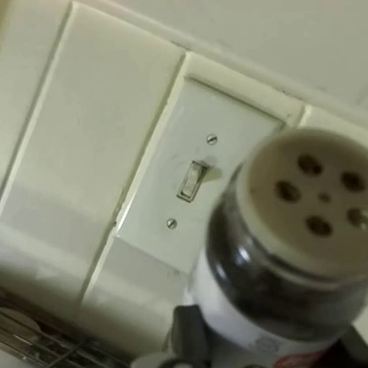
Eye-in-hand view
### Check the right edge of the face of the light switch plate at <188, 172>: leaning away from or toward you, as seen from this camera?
toward

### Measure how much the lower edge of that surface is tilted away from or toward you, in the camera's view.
0°

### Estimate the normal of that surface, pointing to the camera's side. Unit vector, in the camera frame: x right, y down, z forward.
x=-0.15, y=0.01, z=-0.99

